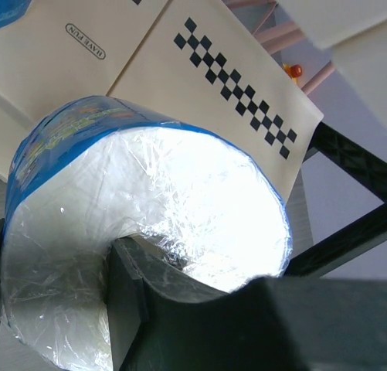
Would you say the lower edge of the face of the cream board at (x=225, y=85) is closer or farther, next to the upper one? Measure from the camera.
Closer
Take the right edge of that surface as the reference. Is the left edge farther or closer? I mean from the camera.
Closer
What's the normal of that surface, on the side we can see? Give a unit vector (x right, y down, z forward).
x=0.69, y=-0.10, z=-0.72
